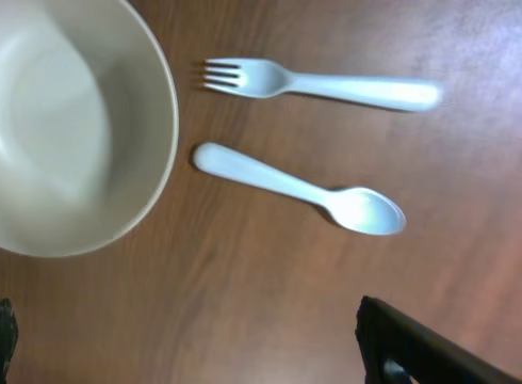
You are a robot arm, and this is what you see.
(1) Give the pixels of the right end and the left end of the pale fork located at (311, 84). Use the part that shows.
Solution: (440, 98) and (204, 72)
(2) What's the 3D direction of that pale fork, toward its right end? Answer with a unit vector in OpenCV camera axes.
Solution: [0.97, 0.12, 0.19]
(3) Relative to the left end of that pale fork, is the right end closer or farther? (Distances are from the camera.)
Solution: Farther
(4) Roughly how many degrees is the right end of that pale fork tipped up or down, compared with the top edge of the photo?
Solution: Down by 6°
